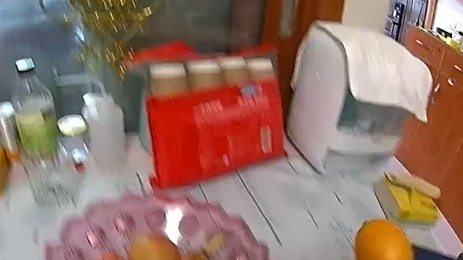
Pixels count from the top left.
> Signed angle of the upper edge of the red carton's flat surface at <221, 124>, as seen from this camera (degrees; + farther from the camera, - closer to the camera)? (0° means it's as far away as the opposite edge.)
-10
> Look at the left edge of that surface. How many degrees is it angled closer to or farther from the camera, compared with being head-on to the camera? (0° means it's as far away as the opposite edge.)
37 degrees closer to the camera.
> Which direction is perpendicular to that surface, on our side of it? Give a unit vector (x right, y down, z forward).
[0.62, 0.15, -0.77]
